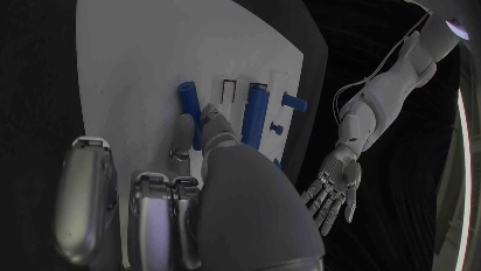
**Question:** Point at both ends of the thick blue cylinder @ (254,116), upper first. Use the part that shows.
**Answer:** (260,86) and (248,145)

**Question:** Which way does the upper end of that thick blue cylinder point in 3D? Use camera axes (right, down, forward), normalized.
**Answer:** (0.24, -0.93, -0.28)

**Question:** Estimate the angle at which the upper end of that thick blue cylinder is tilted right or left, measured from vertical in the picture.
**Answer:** 12° right

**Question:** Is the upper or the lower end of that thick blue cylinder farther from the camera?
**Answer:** lower

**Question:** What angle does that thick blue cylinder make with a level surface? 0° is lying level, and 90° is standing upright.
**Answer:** 4°

